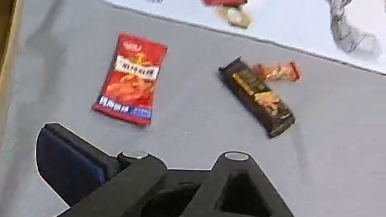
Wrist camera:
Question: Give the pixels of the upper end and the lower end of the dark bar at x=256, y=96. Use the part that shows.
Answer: x=226, y=61 and x=285, y=133

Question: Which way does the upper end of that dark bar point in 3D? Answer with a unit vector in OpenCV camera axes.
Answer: (-0.58, -0.70, 0.42)

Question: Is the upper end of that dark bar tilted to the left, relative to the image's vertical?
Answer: yep

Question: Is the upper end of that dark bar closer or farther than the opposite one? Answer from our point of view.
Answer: farther

